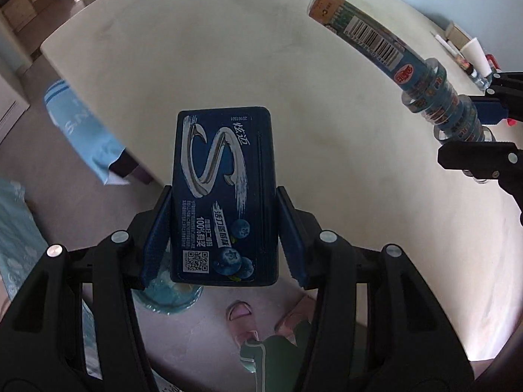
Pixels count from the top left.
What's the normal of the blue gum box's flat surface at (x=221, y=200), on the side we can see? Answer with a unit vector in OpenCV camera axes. (0.10, -0.18, -0.98)
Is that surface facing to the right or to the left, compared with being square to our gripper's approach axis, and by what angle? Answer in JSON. {"direction": "left", "degrees": 5}
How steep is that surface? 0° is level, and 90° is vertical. 3 degrees.
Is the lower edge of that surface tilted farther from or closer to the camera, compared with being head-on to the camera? Closer.
